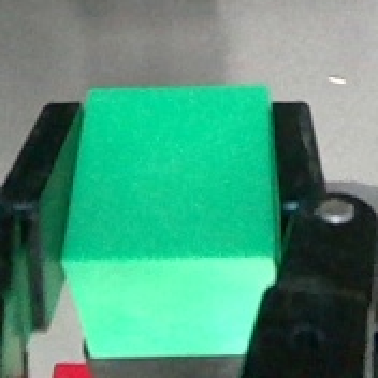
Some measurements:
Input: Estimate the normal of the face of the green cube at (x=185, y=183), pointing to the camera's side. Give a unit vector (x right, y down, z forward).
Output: (-0.06, -0.50, -0.86)
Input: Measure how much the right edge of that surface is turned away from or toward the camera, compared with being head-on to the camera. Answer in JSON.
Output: {"direction": "toward", "degrees": 4}
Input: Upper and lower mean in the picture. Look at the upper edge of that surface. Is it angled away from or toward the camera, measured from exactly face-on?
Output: Away
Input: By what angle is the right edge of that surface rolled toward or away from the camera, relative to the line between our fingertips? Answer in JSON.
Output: {"direction": "toward", "degrees": 1}
